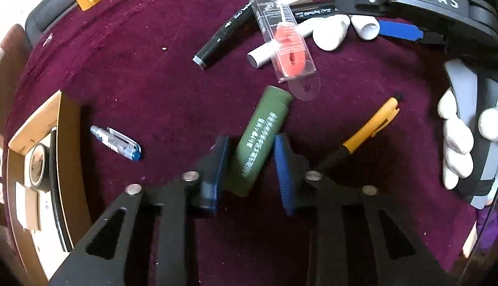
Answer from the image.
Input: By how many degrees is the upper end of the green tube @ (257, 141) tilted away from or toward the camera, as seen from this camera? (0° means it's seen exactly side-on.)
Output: 11° away.
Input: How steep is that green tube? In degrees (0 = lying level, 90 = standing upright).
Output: 5°.
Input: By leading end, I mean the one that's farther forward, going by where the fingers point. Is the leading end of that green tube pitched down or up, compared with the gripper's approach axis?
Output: Up.
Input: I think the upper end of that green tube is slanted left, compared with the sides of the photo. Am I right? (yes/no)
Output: No.
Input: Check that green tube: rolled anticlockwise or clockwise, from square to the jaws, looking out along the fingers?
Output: Clockwise.
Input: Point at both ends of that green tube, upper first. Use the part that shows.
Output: (279, 88) and (234, 194)
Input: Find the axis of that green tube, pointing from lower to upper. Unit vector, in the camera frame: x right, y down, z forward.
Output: (0.39, -0.91, 0.15)
